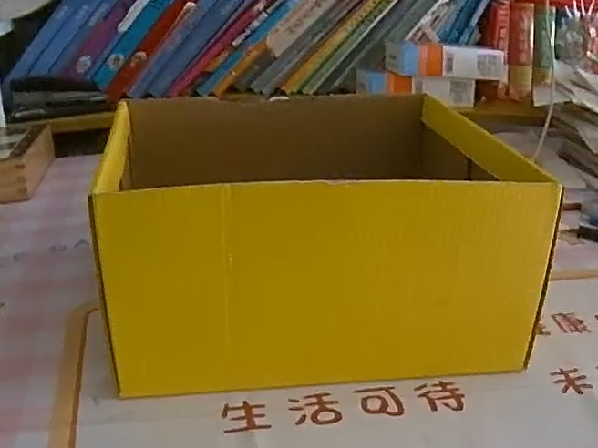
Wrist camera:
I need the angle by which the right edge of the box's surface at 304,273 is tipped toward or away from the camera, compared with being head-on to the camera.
12 deg away from the camera

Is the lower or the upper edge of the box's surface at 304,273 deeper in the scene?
the lower edge

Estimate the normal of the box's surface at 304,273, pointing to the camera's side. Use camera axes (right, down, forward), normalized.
(0.19, 0.39, -0.90)

